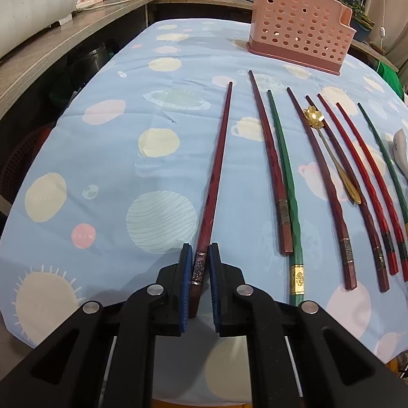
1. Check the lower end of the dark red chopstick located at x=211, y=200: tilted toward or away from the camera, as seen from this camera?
toward
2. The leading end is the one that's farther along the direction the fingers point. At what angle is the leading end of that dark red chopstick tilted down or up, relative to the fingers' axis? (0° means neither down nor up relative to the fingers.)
44 degrees up
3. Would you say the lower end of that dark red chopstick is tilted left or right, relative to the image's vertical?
left
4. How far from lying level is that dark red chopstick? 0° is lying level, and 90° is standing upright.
0 degrees
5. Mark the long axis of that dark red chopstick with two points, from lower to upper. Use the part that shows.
x=189, y=317 and x=230, y=81
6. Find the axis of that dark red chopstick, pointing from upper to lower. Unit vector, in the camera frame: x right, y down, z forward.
(-0.17, 0.87, -0.46)
